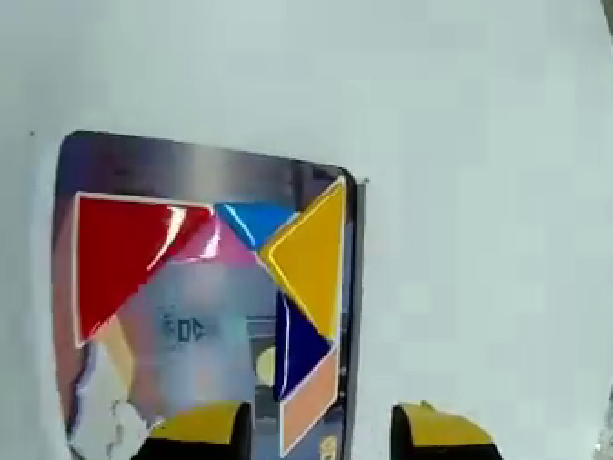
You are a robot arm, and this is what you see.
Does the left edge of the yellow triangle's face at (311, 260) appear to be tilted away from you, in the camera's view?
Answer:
no
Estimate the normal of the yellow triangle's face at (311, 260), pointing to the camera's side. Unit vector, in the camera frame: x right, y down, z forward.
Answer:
[0.48, -0.02, -0.88]
